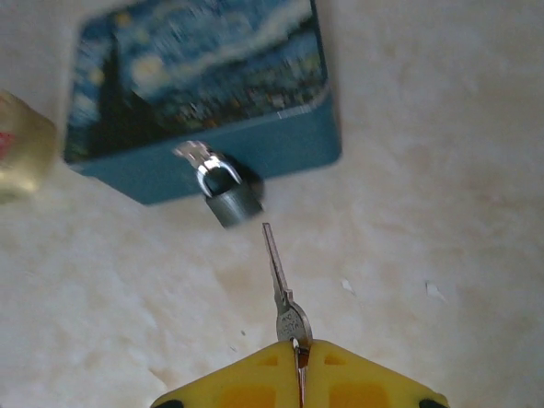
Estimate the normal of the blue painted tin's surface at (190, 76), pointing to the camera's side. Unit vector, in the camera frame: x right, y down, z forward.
[-0.30, -0.35, -0.89]

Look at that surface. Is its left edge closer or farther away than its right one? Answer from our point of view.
farther away

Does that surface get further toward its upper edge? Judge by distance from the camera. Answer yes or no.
yes

